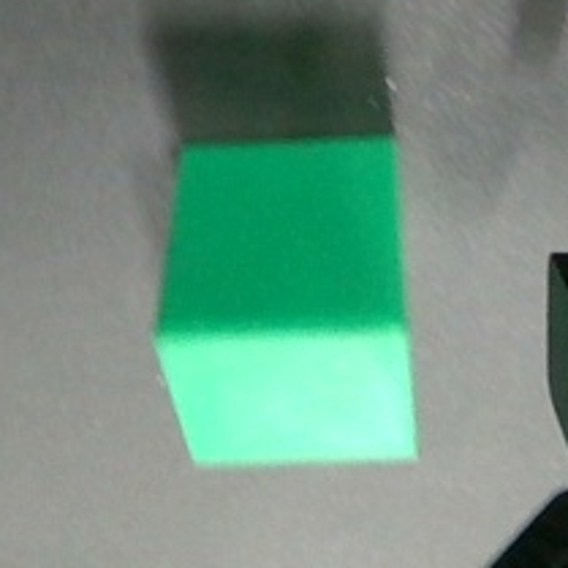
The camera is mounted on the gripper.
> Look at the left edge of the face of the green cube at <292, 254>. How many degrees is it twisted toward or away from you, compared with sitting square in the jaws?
away by 3 deg
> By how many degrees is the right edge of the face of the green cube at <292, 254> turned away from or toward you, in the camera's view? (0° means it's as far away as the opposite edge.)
toward by 5 deg
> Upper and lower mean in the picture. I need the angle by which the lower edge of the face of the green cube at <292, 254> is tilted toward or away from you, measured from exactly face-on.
toward by 38 deg
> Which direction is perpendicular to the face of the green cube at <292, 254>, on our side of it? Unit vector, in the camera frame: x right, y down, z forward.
x=-0.08, y=-0.59, z=-0.81
